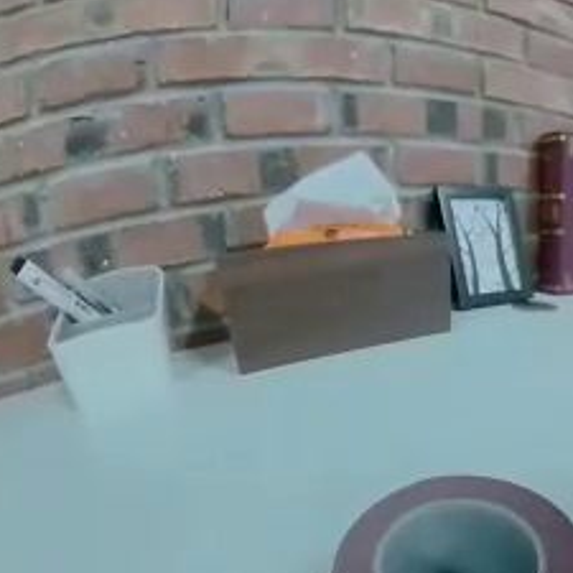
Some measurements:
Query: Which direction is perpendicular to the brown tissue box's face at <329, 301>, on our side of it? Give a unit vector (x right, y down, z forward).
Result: x=0.14, y=0.15, z=-0.98
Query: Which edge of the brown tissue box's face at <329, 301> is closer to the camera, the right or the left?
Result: the left edge
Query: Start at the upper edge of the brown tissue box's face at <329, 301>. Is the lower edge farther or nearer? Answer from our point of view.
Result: farther
